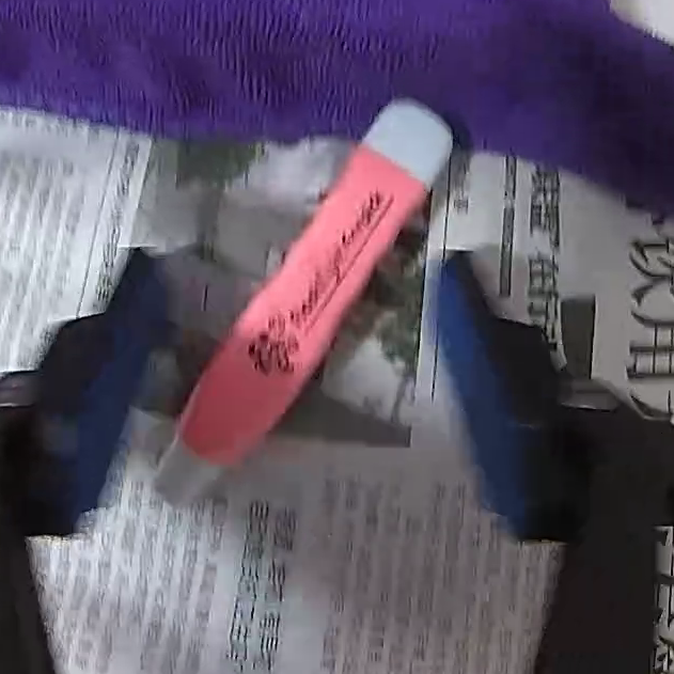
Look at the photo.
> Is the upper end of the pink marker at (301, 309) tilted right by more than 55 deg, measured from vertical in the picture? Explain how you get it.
Ends: upper (431, 112); lower (164, 498)
Result: no
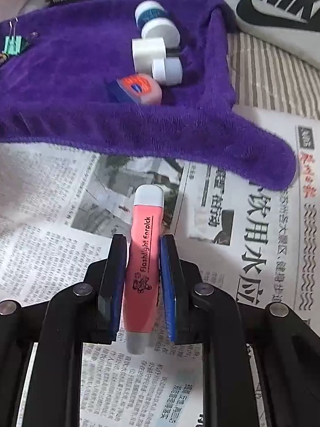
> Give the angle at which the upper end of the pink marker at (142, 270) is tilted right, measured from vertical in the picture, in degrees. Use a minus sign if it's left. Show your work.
Ends: upper (150, 185); lower (134, 354)
Result: 5
